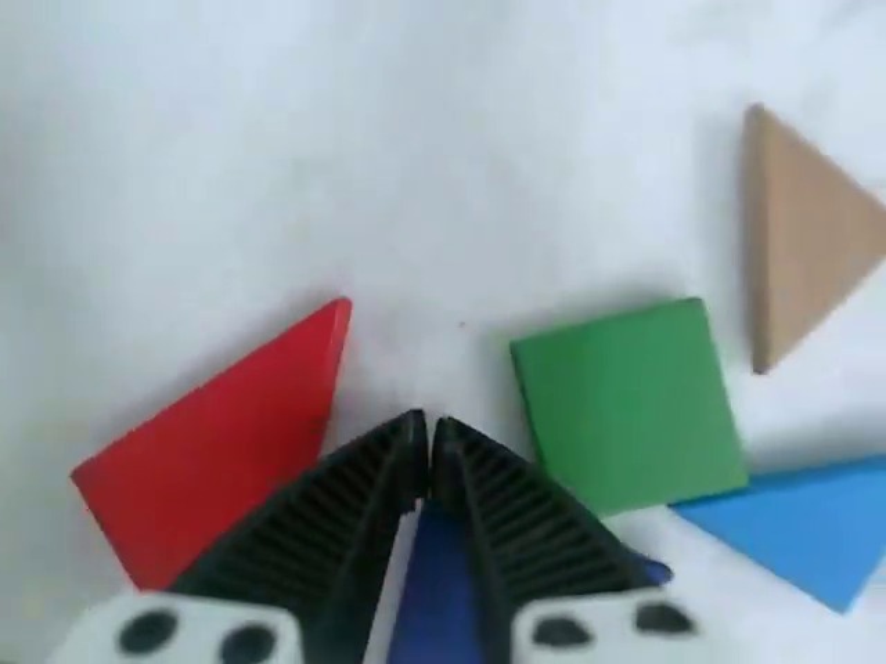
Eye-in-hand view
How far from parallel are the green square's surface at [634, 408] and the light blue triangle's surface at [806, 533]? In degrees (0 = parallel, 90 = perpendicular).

3 degrees

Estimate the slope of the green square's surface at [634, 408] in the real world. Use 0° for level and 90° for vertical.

1 degree

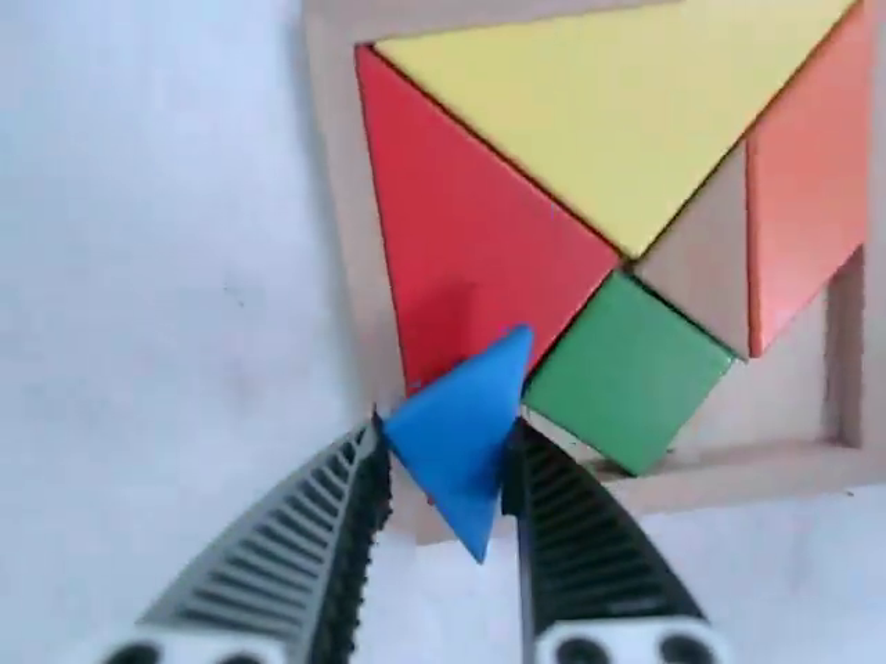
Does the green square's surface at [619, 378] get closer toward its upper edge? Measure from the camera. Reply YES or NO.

YES

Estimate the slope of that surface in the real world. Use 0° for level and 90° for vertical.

2 degrees

